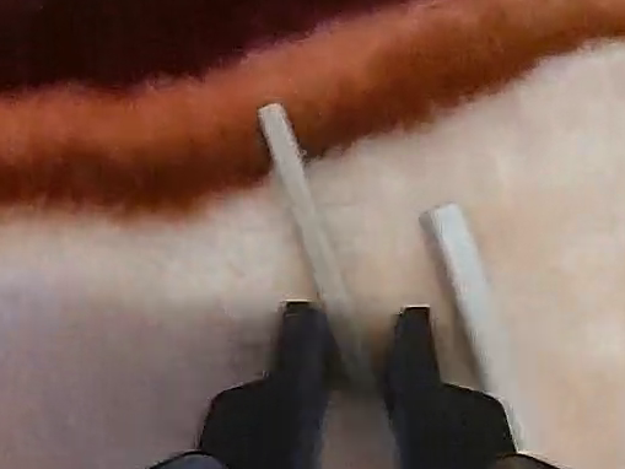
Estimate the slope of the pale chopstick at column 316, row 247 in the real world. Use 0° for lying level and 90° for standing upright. 0°
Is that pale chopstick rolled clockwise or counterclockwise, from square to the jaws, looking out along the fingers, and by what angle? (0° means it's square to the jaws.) counterclockwise by 22°
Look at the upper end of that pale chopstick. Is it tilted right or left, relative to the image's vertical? left
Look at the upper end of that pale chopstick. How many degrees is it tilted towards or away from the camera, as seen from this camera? away by 5°
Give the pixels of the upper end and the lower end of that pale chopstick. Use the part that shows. column 268, row 104 and column 367, row 390
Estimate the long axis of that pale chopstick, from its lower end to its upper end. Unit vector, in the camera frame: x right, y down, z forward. [-0.32, -0.94, 0.09]
